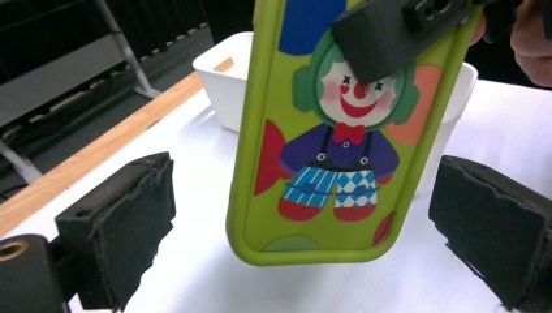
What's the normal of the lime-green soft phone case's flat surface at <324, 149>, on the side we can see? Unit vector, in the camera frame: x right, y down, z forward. (0.24, 0.35, -0.91)
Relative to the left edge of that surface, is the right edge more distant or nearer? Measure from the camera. more distant
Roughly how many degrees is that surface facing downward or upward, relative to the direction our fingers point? down by 4°
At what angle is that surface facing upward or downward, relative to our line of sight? down by 21°
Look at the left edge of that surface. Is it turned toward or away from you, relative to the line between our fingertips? toward
